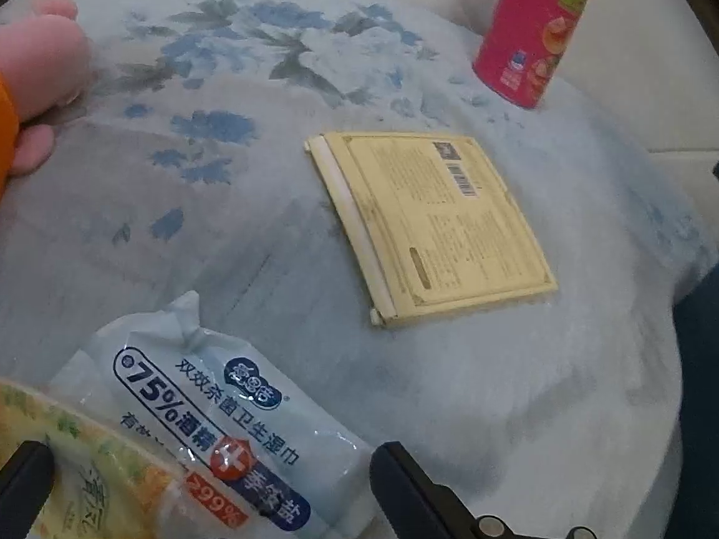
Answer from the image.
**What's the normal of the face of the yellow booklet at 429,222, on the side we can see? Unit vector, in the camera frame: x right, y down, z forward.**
[0.26, -0.49, -0.83]

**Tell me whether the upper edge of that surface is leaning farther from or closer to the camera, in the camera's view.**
Farther

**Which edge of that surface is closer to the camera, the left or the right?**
Left

